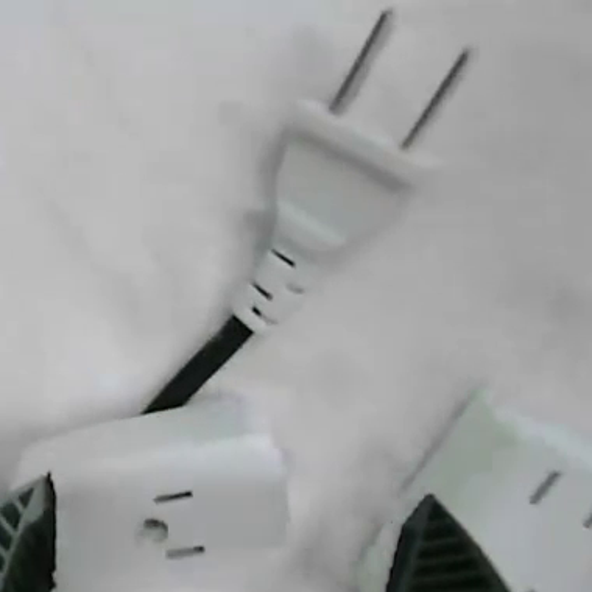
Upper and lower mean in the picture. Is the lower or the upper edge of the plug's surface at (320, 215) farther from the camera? Lower
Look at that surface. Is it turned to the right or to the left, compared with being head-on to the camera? Right
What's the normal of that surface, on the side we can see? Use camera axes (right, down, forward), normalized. [0.30, 0.34, -0.89]
